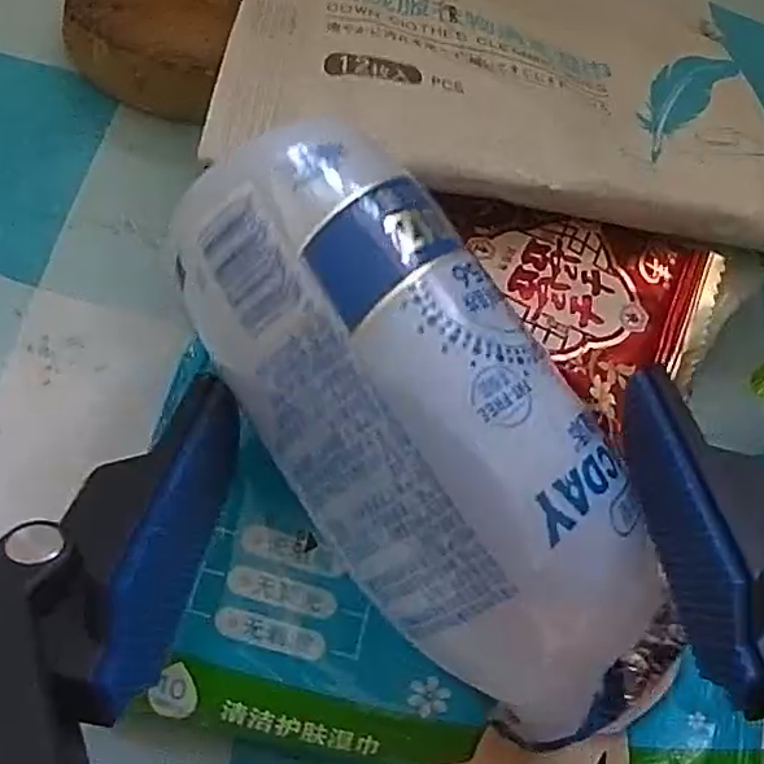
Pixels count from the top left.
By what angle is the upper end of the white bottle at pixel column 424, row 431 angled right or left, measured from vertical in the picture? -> Left by 35 deg
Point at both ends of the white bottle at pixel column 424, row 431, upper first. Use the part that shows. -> column 239, row 148 and column 622, row 700
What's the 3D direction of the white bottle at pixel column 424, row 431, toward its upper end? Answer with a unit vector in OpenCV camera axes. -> (-0.55, -0.83, 0.05)
